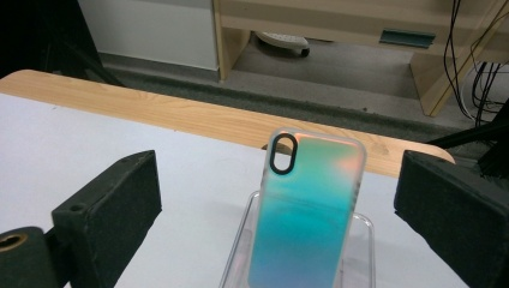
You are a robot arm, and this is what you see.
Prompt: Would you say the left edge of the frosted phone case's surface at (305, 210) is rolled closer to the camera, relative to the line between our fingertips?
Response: no

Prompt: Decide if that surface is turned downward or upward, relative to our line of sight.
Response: downward

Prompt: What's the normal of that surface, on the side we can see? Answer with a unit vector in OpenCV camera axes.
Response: [-0.15, 0.13, -0.98]

